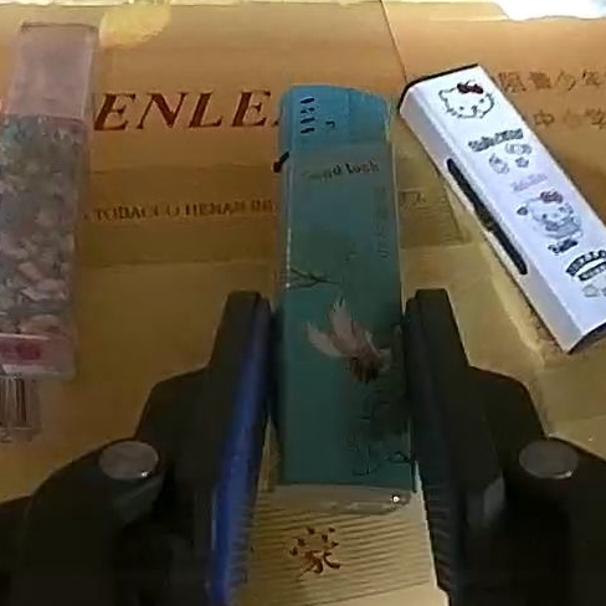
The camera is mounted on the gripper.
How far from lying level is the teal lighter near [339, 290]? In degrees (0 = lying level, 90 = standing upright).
1°
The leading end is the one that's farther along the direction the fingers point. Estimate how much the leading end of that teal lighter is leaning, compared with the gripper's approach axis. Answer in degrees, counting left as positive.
2
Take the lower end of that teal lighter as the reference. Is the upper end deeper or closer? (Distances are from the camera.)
Deeper
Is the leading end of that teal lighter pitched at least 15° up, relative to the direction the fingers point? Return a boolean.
True
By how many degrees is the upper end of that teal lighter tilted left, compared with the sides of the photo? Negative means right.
1
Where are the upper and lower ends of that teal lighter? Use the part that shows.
[334, 85] and [345, 495]
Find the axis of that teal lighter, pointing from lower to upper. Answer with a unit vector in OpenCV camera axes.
[0.00, -0.91, 0.41]
